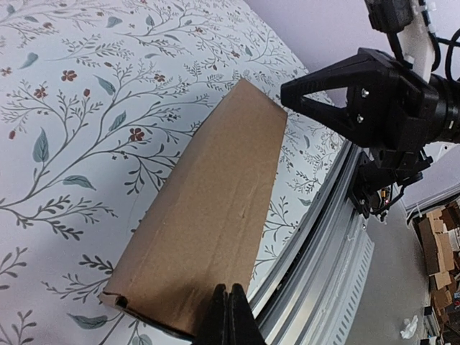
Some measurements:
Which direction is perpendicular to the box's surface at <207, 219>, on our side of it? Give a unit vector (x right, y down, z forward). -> (0.50, -0.46, -0.74)
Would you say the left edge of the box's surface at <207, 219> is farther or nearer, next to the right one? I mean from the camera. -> nearer
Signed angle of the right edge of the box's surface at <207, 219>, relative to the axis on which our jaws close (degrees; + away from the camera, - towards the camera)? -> 29
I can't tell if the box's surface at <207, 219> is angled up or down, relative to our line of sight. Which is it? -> up
